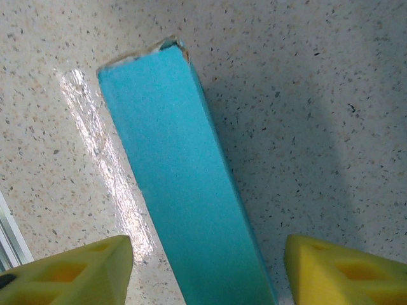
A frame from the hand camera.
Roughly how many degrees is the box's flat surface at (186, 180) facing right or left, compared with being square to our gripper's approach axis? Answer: 0°
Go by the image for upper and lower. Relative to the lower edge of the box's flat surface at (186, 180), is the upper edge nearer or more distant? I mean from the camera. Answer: nearer
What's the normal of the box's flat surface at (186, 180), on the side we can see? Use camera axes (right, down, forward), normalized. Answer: (-0.01, 0.11, -0.99)
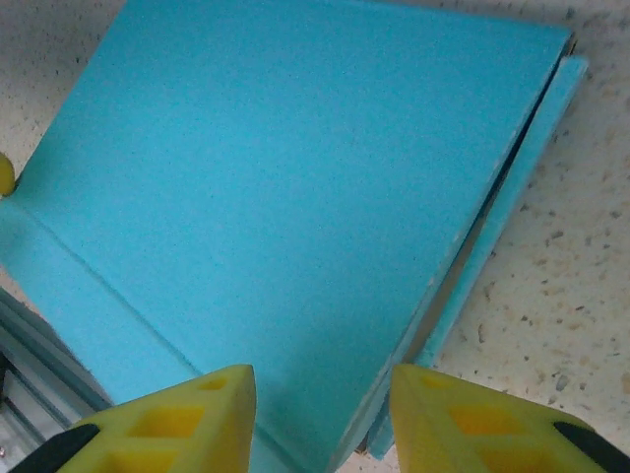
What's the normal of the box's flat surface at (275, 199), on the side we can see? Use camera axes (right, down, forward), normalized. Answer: (-0.40, -0.25, -0.88)
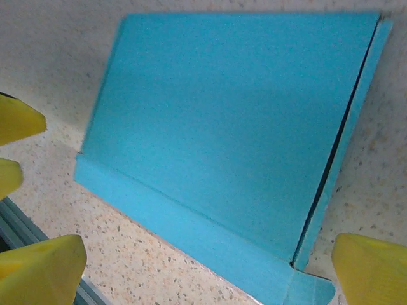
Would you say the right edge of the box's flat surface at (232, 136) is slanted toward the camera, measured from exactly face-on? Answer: yes
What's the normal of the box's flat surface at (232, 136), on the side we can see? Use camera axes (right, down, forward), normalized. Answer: (-0.48, -0.15, -0.86)
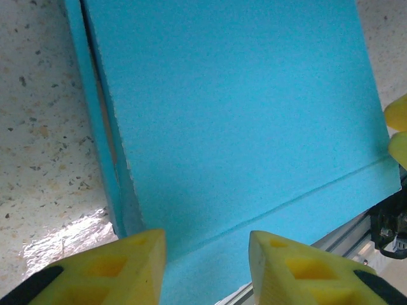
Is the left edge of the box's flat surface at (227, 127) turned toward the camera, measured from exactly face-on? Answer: yes
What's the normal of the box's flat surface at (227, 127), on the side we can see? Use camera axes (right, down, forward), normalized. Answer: (0.43, -0.06, -0.90)
